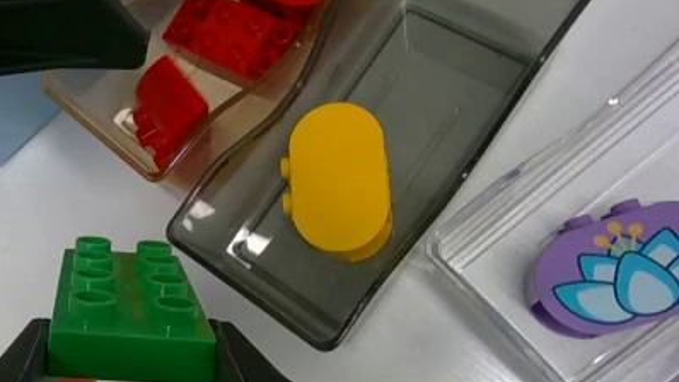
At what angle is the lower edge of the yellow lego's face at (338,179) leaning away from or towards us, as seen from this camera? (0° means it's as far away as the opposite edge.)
towards by 15°
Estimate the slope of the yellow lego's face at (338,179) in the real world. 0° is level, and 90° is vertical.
1°
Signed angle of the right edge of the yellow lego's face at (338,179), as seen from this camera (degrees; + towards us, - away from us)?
6
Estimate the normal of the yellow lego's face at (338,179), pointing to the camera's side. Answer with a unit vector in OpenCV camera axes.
x=-0.10, y=-0.24, z=-0.97
